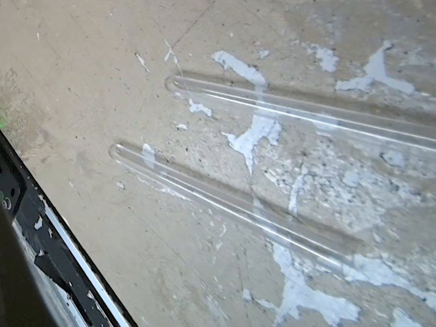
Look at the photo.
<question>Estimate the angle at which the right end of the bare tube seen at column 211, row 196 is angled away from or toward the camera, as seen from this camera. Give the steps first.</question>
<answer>Ends: right column 354, row 262; left column 110, row 149
Axis, left to right (right, down, forward): x=0.88, y=0.27, z=-0.40
Result: 24° toward the camera</answer>
